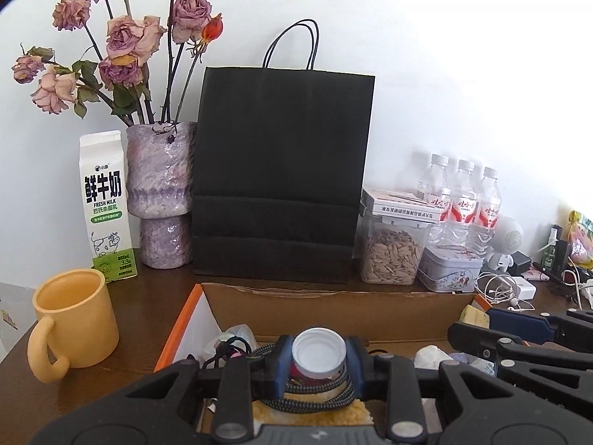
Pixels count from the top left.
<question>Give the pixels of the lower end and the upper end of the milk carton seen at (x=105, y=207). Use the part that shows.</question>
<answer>(x=117, y=281) and (x=101, y=131)</answer>
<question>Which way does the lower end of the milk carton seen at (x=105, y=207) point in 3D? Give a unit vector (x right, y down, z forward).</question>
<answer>(-0.04, 0.96, 0.26)</answer>
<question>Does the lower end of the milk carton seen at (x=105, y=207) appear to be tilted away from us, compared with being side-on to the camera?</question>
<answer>yes</answer>
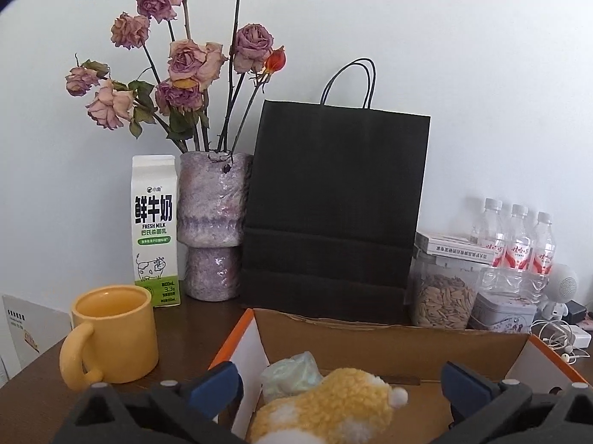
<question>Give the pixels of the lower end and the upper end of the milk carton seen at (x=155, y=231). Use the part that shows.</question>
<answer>(x=161, y=307) and (x=155, y=154)</answer>
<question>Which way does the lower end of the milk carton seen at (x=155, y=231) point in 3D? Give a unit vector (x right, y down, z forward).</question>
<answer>(-0.04, 0.99, 0.11)</answer>
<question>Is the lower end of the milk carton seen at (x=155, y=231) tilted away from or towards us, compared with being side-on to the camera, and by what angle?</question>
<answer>8° away from us</answer>
